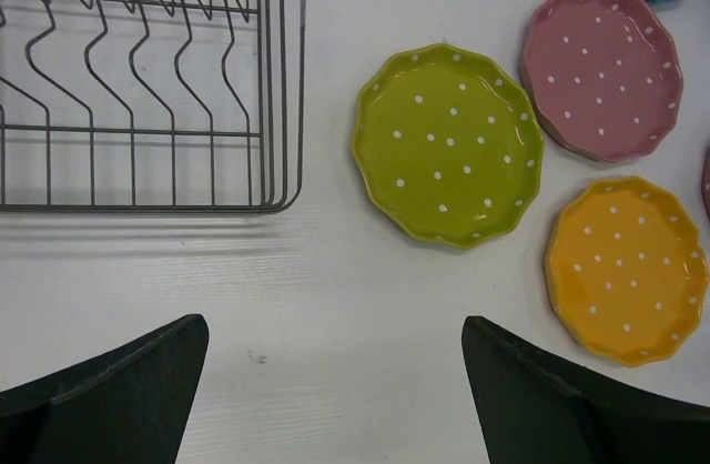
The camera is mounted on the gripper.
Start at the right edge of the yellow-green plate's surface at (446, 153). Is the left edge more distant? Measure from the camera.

No

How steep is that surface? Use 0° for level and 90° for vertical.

0°

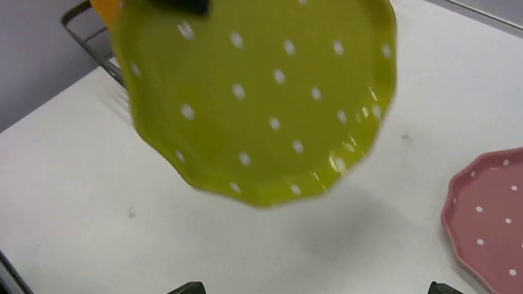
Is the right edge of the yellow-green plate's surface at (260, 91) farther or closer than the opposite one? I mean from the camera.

Farther

